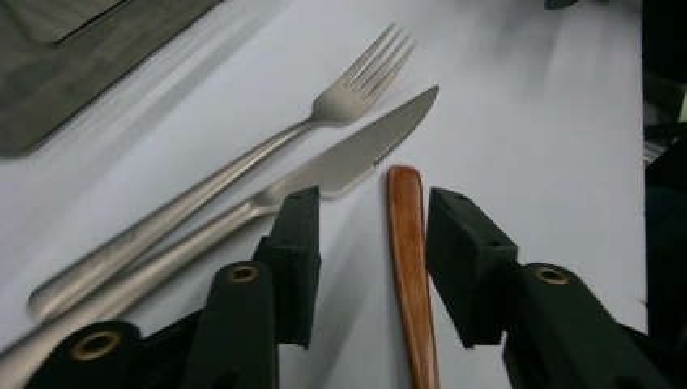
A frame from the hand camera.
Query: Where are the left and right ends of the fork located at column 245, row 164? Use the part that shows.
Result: column 32, row 310 and column 418, row 47
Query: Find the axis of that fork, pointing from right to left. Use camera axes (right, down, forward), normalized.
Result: x=-0.68, y=0.58, z=-0.44
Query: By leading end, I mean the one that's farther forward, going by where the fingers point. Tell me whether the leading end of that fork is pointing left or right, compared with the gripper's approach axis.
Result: Right.
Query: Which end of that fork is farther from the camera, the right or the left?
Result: The right end.
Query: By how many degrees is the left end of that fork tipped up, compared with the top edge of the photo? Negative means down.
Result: -34
